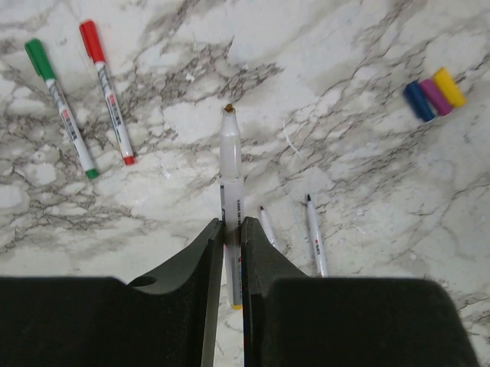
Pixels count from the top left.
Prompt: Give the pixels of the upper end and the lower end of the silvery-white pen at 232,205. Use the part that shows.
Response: 230,104 and 233,309

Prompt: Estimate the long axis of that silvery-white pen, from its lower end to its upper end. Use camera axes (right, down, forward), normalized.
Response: x=0.01, y=-0.86, z=-0.51

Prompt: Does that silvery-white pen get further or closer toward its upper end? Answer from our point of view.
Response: closer

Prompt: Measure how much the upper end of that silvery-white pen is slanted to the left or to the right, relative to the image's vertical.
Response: 1 degree to the left

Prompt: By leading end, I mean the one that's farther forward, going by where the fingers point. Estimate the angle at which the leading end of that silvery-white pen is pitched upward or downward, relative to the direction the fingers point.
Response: 71 degrees upward

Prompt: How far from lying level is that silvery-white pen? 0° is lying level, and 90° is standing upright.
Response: 29 degrees

